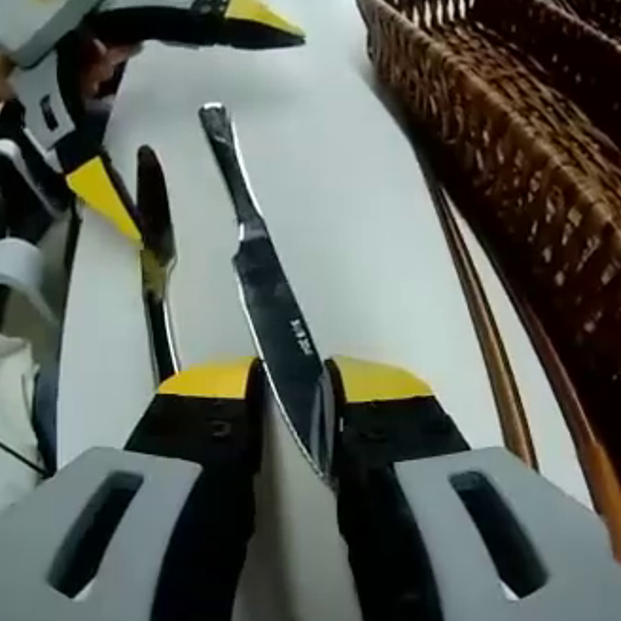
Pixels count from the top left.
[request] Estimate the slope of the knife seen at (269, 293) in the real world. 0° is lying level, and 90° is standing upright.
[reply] 1 deg.
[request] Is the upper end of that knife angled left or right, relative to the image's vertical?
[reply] Left.
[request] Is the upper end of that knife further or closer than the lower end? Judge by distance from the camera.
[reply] Further.
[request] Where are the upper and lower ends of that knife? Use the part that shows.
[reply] (213, 103) and (332, 478)
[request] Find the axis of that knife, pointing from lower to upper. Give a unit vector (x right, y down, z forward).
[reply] x=-0.31, y=-0.80, z=0.51
